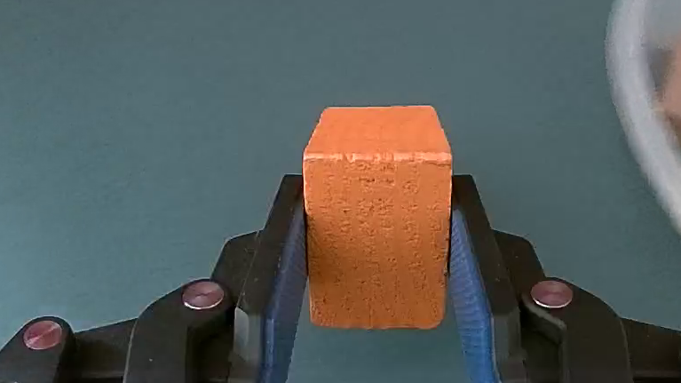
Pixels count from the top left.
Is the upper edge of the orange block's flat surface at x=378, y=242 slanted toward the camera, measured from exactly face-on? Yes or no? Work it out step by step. Normal (right, down, forward): (-0.13, 0.38, -0.92)
Result: Yes
